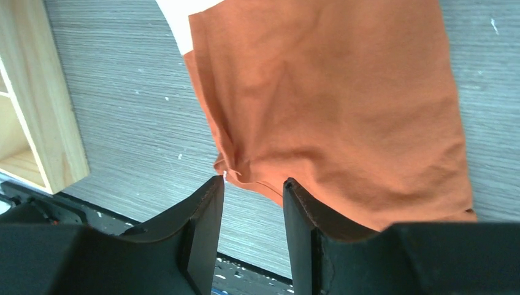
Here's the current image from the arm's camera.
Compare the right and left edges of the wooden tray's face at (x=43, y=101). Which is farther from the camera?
right
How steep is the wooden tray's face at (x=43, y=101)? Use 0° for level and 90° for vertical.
87 degrees
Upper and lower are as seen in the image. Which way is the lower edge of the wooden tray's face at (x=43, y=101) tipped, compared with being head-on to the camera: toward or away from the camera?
away
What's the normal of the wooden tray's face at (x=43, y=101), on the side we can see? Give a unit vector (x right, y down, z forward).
(0.93, 0.24, -0.29)
